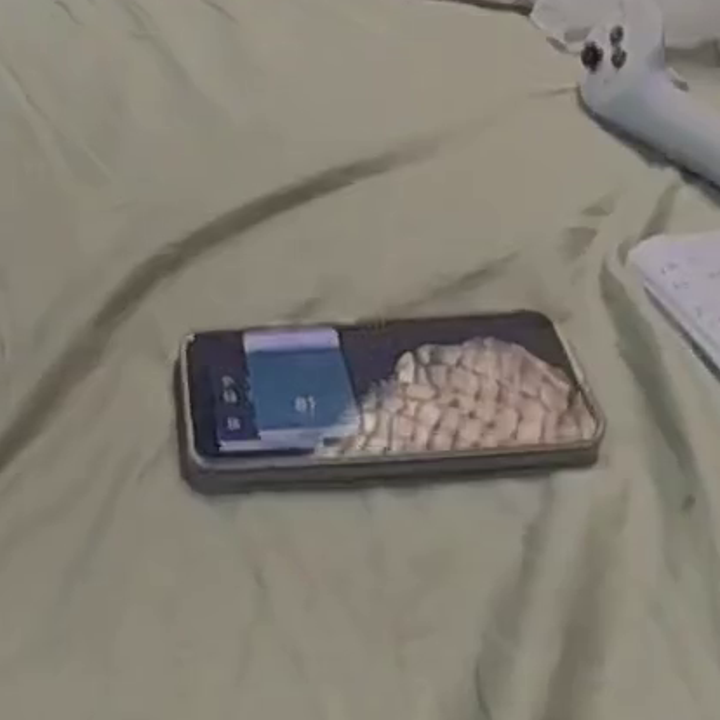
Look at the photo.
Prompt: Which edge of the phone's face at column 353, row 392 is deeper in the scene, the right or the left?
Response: right

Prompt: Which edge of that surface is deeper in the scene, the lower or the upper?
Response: upper

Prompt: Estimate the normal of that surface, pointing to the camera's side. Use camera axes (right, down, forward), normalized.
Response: (0.12, -0.77, -0.62)

